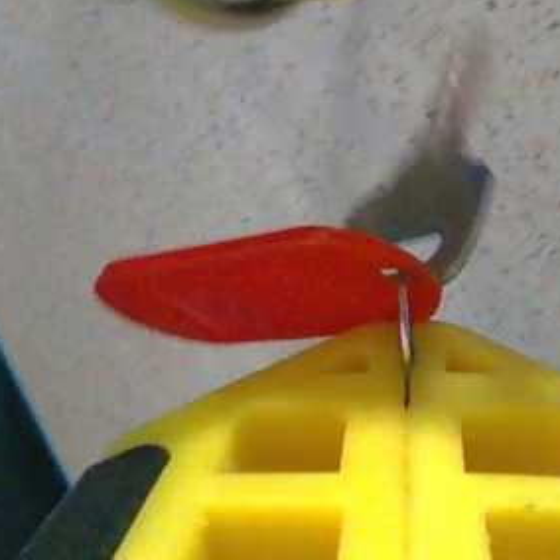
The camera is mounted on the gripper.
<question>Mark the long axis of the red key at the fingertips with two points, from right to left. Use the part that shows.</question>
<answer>440,272 and 95,303</answer>
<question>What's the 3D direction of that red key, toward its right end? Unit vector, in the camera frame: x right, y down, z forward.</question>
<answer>[0.91, -0.07, -0.40]</answer>
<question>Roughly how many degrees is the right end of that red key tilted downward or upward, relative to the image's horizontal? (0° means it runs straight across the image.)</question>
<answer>up by 5°</answer>
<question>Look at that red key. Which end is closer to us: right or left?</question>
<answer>right</answer>
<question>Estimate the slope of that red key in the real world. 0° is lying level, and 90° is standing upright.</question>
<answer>26°</answer>
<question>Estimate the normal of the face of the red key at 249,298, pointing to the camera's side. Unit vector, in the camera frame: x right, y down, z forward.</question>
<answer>[-0.18, 0.84, -0.52]</answer>
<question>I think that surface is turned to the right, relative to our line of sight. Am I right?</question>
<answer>no</answer>
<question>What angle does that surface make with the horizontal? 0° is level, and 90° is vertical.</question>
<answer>41°</answer>
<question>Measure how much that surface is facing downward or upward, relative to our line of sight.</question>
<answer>down by 60°</answer>
